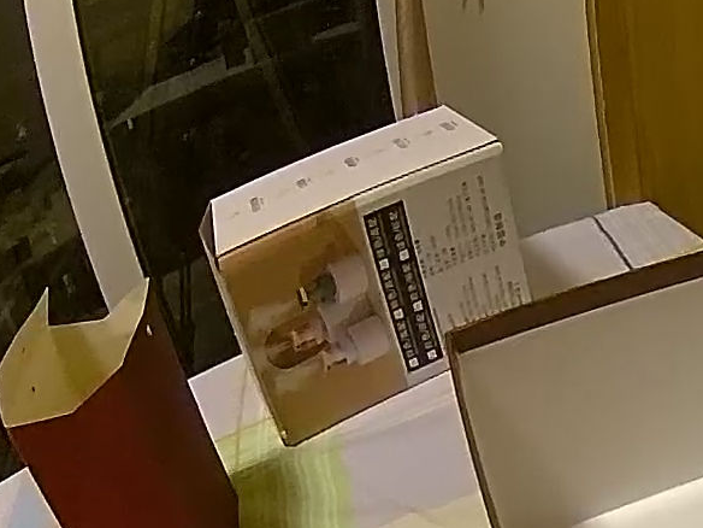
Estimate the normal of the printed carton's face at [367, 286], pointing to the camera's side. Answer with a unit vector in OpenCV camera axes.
(0.19, 0.28, -0.94)
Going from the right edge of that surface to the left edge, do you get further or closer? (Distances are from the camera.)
Closer
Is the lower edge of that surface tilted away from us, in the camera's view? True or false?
True
